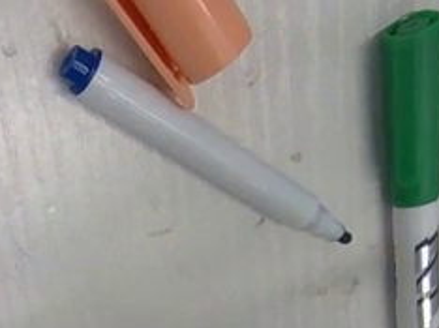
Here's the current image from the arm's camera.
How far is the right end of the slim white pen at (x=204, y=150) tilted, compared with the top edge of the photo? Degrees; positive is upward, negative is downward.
-32

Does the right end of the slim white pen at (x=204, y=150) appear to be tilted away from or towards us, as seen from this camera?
away from us

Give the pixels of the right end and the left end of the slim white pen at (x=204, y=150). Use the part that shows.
(x=348, y=242) and (x=63, y=61)

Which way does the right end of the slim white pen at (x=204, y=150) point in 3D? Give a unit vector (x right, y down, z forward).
[0.72, 0.48, 0.50]

